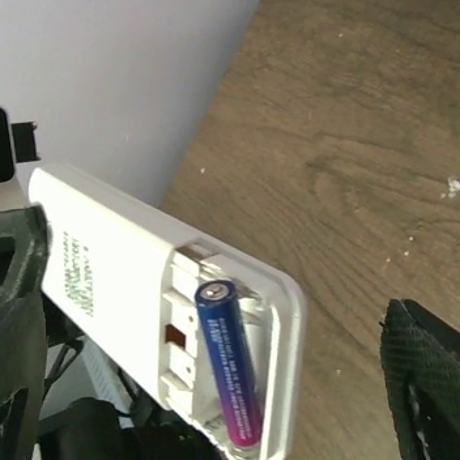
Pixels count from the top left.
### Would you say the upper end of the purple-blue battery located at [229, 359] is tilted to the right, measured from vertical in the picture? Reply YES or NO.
NO

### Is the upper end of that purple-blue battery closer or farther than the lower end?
Closer.

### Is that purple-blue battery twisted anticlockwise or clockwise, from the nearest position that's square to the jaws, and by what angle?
Anticlockwise by 12°.

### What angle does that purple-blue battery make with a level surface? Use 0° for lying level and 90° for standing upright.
33°.

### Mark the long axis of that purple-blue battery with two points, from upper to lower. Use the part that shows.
[212, 281] and [249, 447]

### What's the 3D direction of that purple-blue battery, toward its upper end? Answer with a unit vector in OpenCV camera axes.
x=-0.19, y=-0.91, z=-0.37

